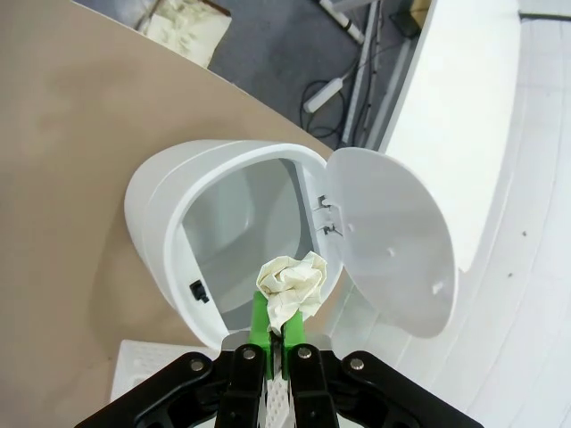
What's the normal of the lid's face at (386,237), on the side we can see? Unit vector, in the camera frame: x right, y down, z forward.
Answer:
(-0.88, 0.36, -0.30)
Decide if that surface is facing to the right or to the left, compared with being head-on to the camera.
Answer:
to the left
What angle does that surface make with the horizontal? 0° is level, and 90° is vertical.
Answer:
77°
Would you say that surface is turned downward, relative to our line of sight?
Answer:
yes
